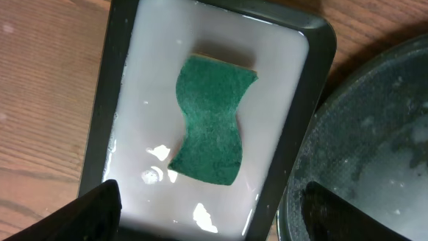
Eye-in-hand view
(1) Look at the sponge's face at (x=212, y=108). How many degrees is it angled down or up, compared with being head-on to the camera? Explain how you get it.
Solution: Normal (right, down, forward): x=0.04, y=0.32, z=-0.95
Result: down by 16°
